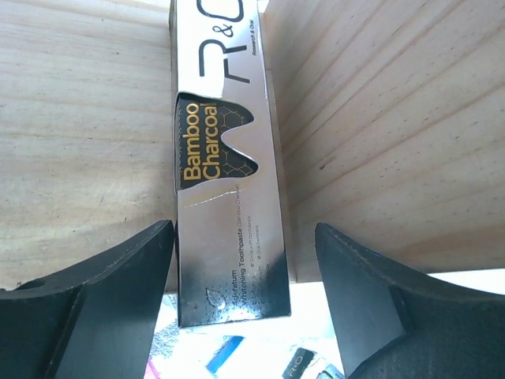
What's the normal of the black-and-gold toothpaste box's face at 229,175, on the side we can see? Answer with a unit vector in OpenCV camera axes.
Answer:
(0.29, -0.33, -0.90)
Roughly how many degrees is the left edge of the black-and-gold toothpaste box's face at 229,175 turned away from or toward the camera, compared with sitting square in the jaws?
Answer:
Toward by 16 degrees.
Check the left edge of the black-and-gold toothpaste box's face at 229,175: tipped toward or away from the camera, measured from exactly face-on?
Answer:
Toward.
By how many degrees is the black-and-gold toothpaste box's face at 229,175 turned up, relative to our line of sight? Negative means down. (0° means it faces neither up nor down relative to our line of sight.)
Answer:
22
